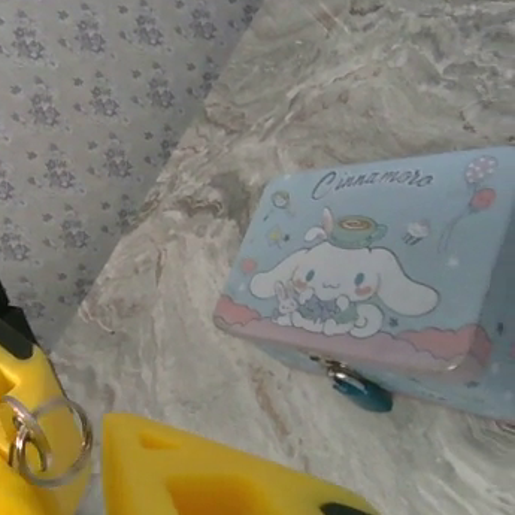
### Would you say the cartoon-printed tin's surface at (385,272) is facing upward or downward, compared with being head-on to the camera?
Upward.

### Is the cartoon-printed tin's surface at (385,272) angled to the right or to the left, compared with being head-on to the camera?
To the left.

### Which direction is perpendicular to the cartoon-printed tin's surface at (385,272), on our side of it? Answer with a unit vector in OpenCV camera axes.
x=-0.63, y=-0.46, z=-0.63

